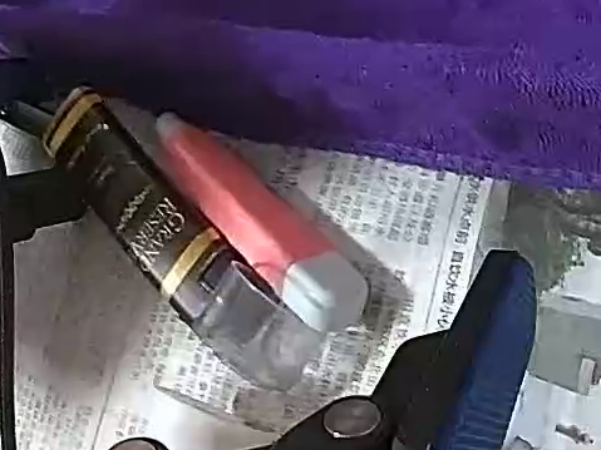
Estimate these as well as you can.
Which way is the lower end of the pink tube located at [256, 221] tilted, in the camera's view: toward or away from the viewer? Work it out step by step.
Ends: lower [358, 319]; upper [160, 116]
Axis, upper to lower (right, down, forward): [0.59, 0.53, -0.61]
Result: toward the viewer
